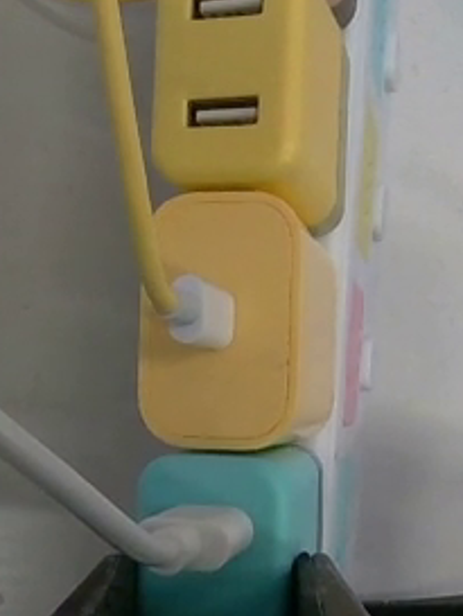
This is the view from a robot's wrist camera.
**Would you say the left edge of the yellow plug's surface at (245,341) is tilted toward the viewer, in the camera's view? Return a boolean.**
false

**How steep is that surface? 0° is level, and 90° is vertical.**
52 degrees

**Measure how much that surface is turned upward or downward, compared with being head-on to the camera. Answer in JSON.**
{"direction": "up", "degrees": 3}

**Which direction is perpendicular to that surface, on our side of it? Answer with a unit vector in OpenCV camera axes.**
[-0.27, -0.09, -0.96]

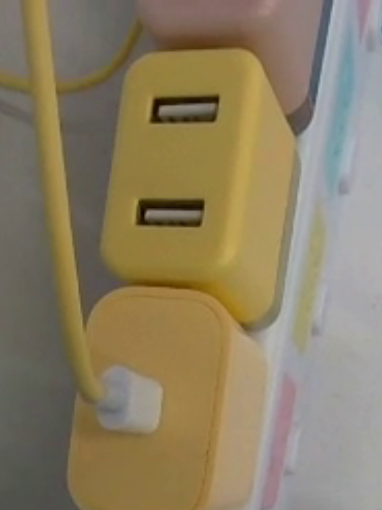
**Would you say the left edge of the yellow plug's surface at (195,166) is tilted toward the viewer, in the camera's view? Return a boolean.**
false

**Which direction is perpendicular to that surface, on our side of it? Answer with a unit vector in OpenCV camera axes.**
[-0.29, -0.30, -0.91]

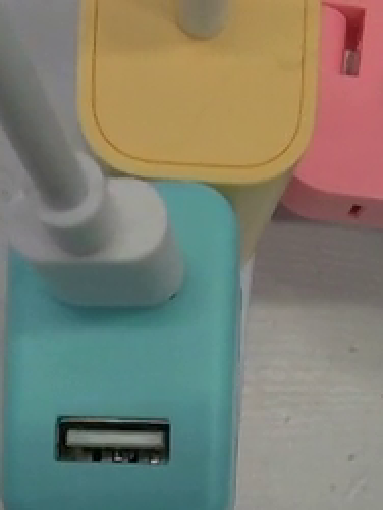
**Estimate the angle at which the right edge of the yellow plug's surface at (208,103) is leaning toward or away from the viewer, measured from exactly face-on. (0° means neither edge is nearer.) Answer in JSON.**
{"direction": "away", "degrees": 6}

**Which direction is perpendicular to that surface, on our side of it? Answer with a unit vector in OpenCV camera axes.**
[0.08, -0.28, -0.96]

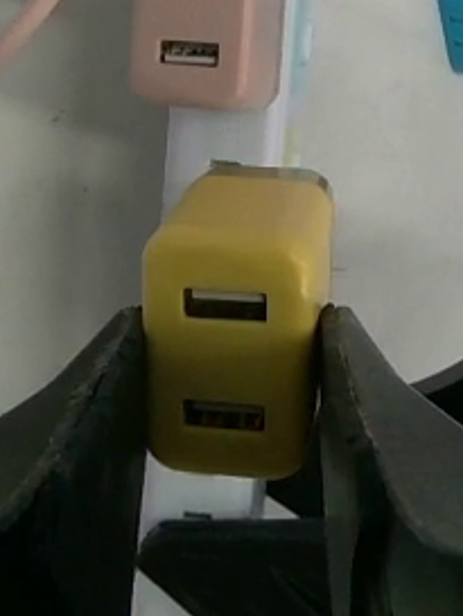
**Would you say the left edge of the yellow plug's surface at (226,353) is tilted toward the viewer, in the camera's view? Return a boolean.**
false

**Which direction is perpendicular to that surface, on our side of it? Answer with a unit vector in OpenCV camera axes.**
[-0.20, 0.31, -0.93]

